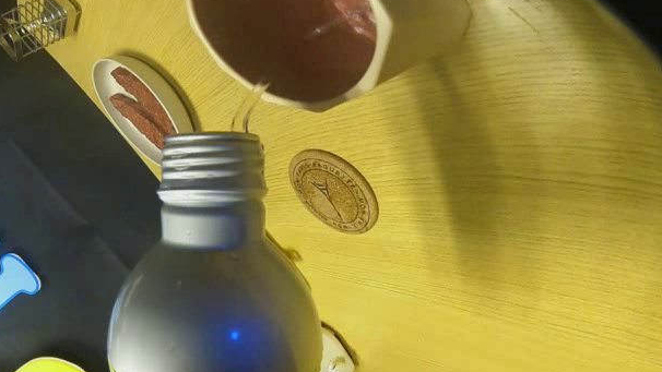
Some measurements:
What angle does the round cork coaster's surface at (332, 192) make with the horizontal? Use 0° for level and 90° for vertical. 1 deg
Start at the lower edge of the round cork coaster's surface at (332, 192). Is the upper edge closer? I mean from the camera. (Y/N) Y
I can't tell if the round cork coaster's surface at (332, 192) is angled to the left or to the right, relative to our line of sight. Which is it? left
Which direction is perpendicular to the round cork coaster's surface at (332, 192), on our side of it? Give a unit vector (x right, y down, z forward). x=-0.58, y=0.46, z=-0.67
